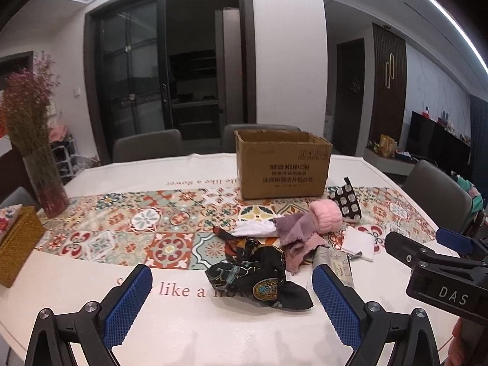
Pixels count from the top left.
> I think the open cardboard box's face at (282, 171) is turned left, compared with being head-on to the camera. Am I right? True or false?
false
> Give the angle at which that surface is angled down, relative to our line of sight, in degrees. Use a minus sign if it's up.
25
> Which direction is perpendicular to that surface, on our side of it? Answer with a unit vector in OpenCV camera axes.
(0.10, 0.46, -0.88)
